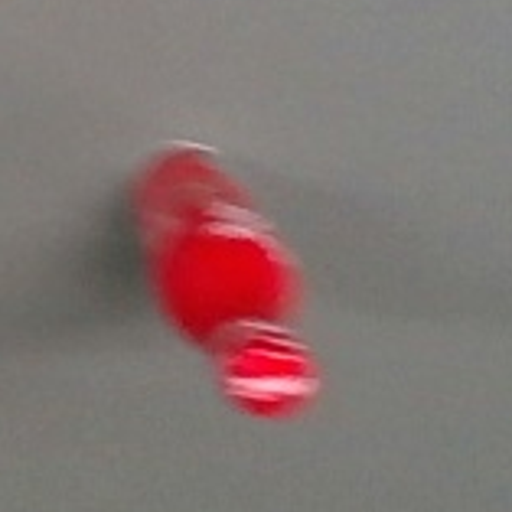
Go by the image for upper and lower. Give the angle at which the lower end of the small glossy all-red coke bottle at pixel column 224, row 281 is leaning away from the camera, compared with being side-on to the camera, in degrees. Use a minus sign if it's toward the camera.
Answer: -57
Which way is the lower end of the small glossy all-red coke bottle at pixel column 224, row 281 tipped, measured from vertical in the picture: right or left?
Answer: right
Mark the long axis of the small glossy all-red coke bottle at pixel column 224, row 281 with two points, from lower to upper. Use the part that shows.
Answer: column 287, row 415 and column 161, row 151
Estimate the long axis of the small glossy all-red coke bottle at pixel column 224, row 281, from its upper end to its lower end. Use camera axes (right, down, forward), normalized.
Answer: (0.26, 0.49, -0.83)
